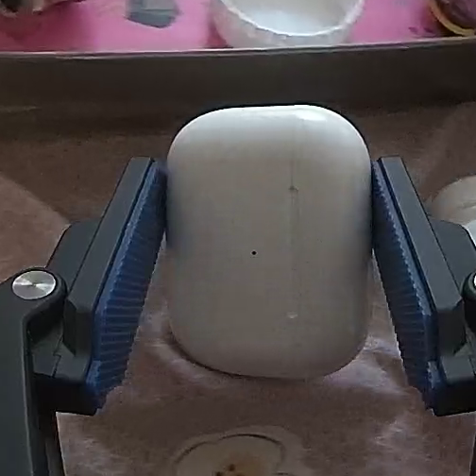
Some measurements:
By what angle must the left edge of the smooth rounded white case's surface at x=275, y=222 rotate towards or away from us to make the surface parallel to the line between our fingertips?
Turn it 2 deg towards us
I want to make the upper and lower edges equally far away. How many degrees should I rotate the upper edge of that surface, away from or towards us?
Turn it 4 deg towards us
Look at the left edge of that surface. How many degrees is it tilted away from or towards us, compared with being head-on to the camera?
1 deg away
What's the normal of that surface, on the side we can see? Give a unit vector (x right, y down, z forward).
[-0.08, -0.04, -1.00]
